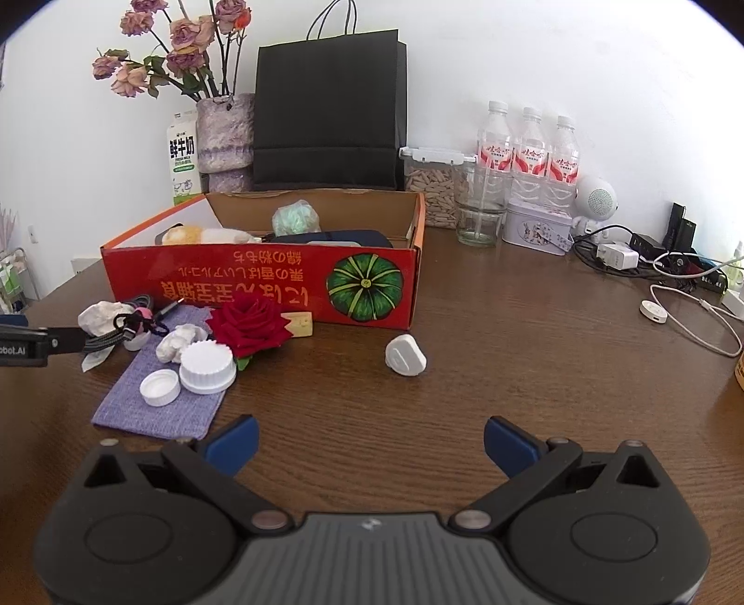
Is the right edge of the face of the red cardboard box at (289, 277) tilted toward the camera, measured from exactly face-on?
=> Yes
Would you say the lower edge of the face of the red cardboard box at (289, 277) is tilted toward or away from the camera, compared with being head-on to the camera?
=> Away
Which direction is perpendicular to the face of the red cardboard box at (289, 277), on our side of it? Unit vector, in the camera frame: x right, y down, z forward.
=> (-0.13, 0.53, -0.84)
